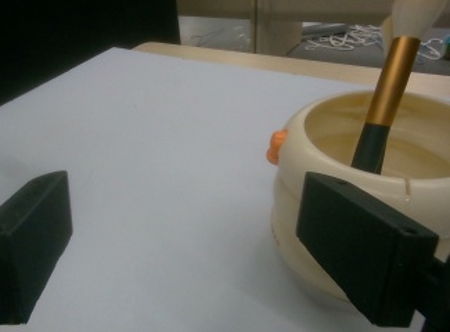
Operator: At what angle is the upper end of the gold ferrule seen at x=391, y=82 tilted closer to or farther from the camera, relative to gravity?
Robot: 32 deg farther from the camera.
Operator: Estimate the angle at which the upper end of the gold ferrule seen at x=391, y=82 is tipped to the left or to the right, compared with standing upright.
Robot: 0 deg.
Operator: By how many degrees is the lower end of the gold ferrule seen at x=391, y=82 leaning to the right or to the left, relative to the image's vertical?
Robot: 20 deg to the left.
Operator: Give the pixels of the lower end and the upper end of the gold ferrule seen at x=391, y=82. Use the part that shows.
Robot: x=377, y=124 and x=408, y=36
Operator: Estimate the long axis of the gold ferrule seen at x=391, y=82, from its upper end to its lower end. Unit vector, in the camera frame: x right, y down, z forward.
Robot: x=-0.21, y=0.95, z=0.22
